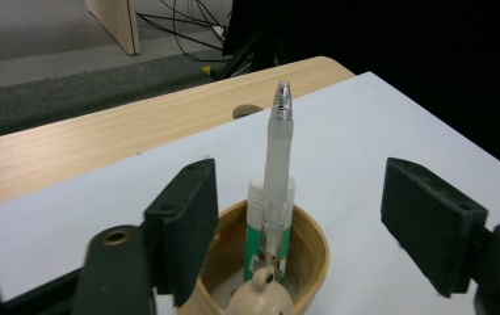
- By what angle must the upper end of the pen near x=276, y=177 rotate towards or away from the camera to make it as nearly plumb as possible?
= turn it 27° towards the camera
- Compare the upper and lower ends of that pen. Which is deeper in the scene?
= lower
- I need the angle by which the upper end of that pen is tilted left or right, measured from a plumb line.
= 15° left
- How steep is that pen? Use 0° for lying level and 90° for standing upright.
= 60°
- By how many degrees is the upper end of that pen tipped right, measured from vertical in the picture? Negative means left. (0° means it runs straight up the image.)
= 5
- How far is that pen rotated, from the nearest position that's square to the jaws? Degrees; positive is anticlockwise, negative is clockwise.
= -5
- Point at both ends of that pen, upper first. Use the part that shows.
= x=285, y=81 and x=267, y=276
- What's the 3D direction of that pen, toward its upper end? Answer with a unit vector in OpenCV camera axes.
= x=0.05, y=-0.95, z=-0.31
